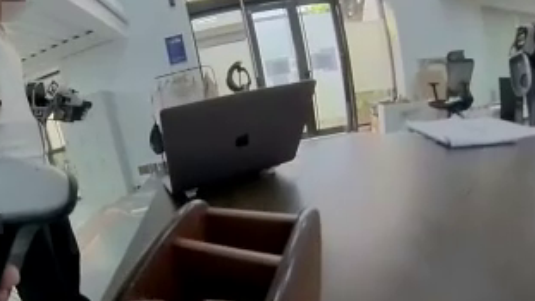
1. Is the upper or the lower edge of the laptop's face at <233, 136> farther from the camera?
lower
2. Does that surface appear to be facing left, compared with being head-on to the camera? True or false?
false
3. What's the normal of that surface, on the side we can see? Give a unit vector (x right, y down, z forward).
x=0.50, y=0.63, z=-0.59
